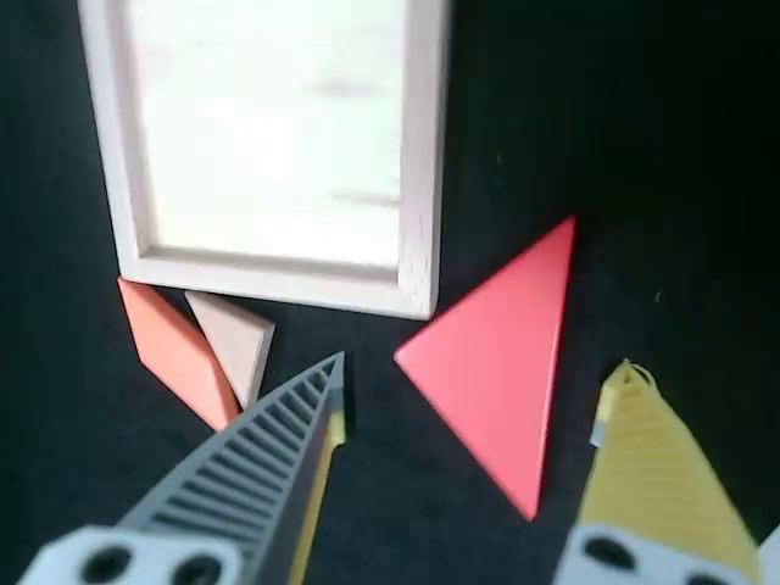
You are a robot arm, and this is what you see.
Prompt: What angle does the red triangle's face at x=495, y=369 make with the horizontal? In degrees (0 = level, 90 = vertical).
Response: 1°

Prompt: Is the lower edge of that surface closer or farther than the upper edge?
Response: farther

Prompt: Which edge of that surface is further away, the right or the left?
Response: the left edge

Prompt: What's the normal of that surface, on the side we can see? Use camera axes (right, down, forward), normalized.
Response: x=-0.36, y=0.32, z=-0.88

